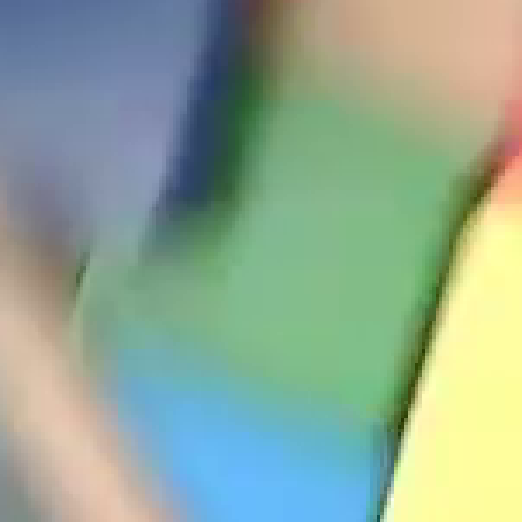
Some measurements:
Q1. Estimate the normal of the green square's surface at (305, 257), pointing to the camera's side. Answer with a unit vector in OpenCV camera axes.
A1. (-0.40, 0.19, -0.90)

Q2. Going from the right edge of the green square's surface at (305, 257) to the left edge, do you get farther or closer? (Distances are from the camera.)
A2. Farther.

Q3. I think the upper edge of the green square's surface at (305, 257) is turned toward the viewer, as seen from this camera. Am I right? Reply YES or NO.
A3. YES

